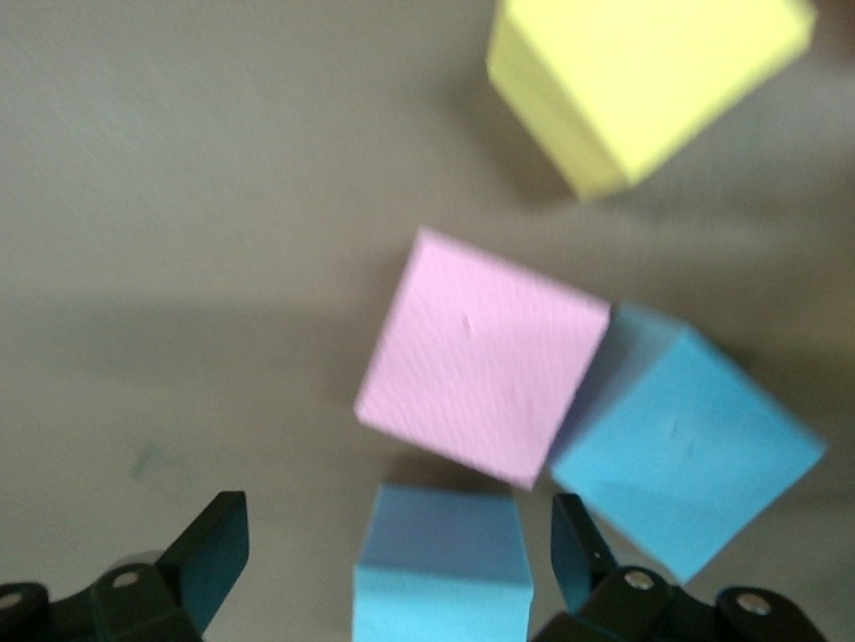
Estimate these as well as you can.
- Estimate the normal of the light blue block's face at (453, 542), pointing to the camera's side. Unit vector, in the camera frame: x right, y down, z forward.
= (0.15, -0.97, -0.17)
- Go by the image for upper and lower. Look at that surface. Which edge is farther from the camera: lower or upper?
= the upper edge
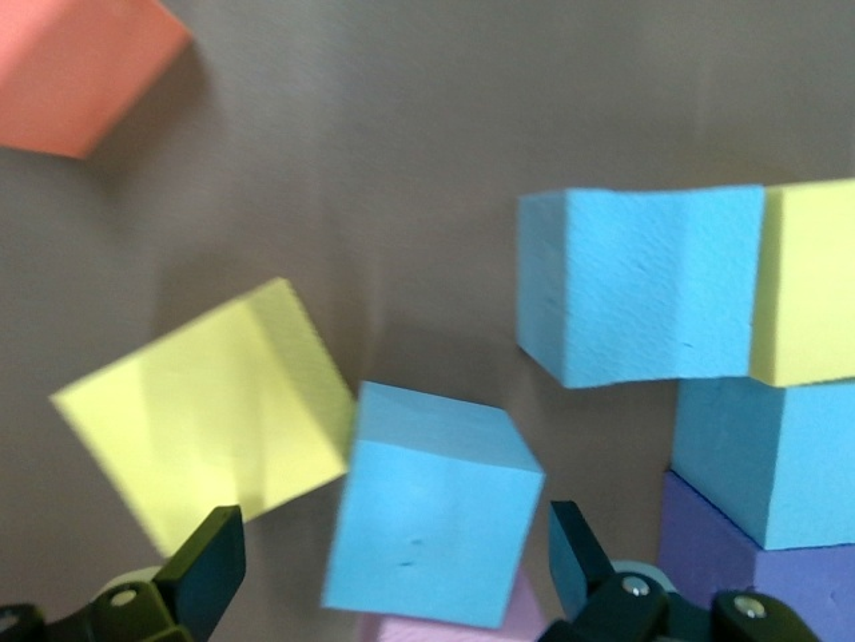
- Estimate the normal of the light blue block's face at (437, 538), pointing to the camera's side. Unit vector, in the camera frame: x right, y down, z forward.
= (0.07, 0.20, -0.98)
